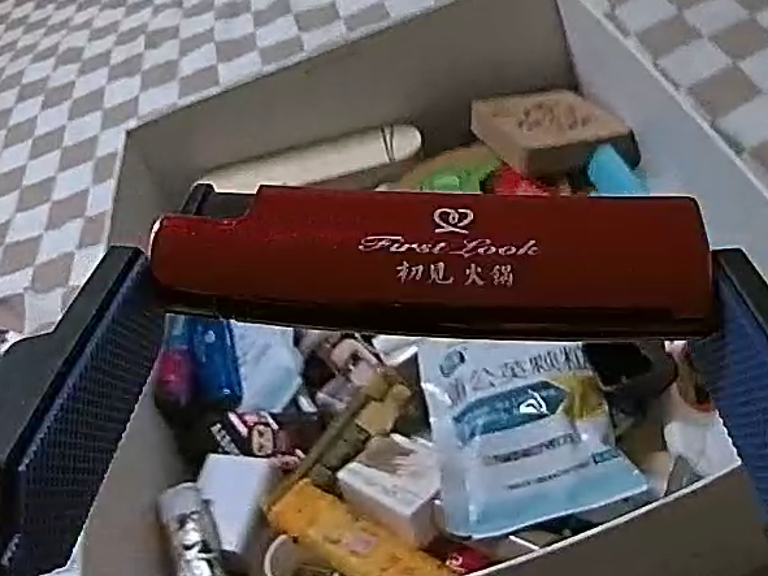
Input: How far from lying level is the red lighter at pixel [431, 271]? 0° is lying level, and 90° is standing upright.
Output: 16°
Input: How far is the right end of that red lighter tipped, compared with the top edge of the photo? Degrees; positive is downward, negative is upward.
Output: 2
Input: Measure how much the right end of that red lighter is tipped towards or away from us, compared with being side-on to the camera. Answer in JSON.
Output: {"direction": "towards", "degrees": 3}
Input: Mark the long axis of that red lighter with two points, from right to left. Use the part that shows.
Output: [715, 270] and [147, 252]
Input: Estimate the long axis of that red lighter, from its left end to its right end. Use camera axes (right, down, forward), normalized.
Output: [0.99, 0.04, -0.11]
